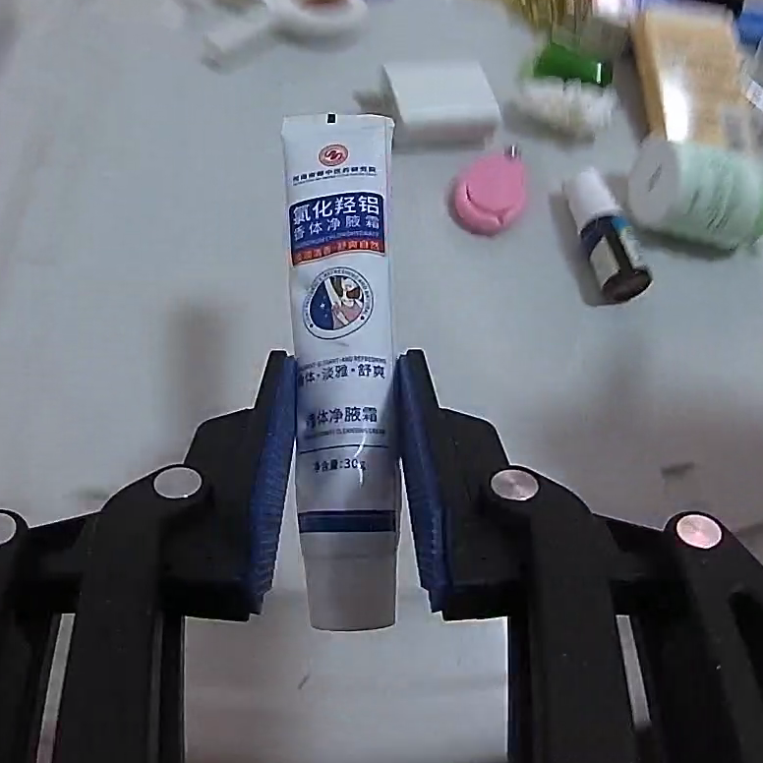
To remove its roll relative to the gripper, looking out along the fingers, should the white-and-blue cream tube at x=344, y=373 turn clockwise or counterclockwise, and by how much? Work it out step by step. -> Ends: upper x=337, y=114; lower x=351, y=629
Axis, lower to upper (right, down, forward): [-0.03, -1.00, -0.04]
Fingers: [-0.06, -0.50, 0.86]
Result: Turn it 2° clockwise
